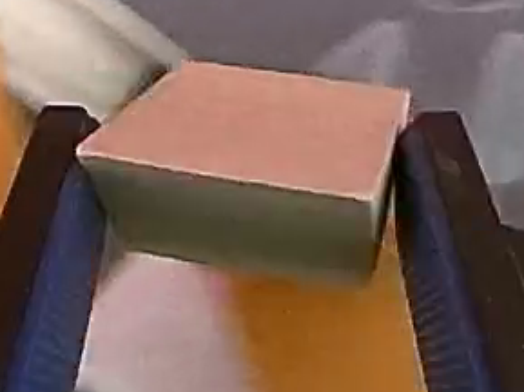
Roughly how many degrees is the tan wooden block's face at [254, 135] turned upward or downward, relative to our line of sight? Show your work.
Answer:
Normal (right, down, forward): (0.05, -0.82, -0.56)
Result: 59° up
